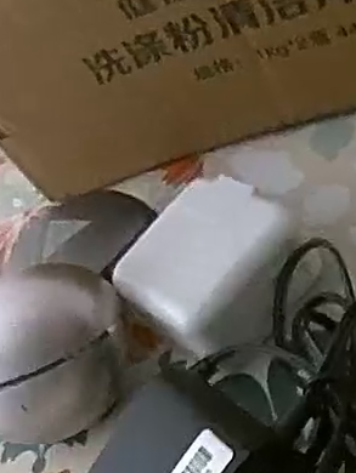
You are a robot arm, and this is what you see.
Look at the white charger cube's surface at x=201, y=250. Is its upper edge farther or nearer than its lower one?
Farther
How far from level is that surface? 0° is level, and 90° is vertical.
2 degrees
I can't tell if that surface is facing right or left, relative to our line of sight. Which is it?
Left
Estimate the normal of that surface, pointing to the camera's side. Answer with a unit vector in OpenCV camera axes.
(-0.49, -0.60, -0.63)
